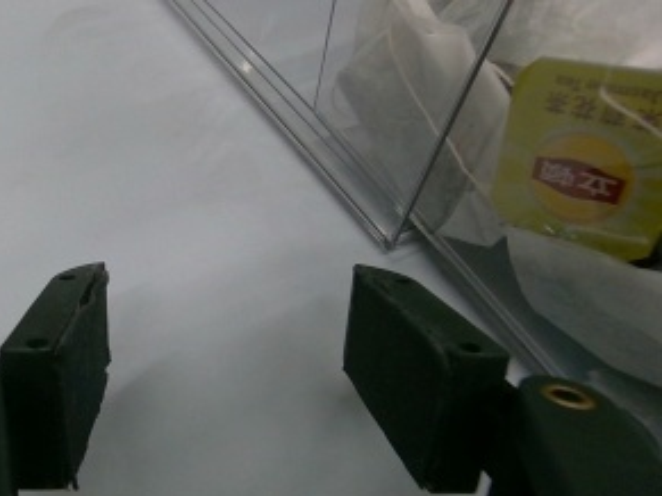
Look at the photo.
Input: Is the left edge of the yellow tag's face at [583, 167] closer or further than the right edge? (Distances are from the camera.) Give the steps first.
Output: Normal (right, down, forward): (-0.76, 0.31, -0.57)
Result: further
